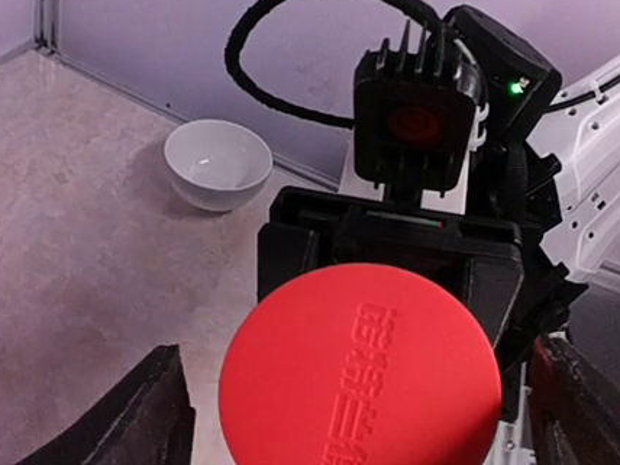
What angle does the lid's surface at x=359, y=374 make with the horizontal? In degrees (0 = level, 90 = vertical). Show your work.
Normal (right, down, forward): x=-0.11, y=-0.33, z=-0.94
Up: x=0.23, y=-0.66, z=-0.71
Result: 31°

